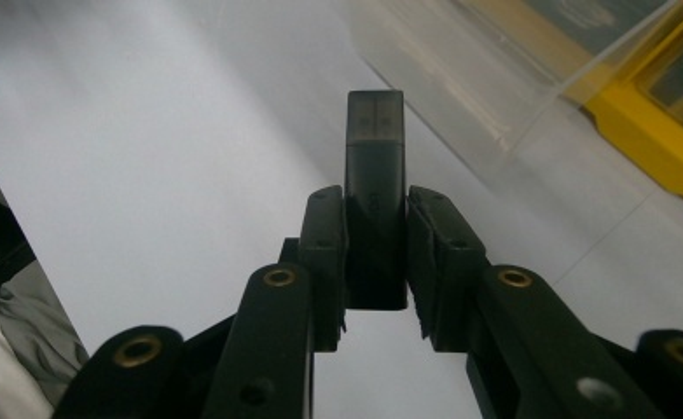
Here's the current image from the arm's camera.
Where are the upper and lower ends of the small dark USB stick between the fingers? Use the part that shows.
(374, 91) and (376, 309)

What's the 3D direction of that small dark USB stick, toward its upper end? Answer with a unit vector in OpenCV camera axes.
x=-0.01, y=-1.00, z=-0.04

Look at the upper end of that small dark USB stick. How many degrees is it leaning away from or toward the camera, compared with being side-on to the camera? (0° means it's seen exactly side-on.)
toward by 1°

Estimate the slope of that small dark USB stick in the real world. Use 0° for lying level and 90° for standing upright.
20°

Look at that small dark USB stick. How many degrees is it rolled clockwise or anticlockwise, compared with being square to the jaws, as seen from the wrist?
anticlockwise by 1°

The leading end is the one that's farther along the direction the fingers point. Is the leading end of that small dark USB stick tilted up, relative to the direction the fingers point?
yes

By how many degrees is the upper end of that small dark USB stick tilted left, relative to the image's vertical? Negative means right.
1

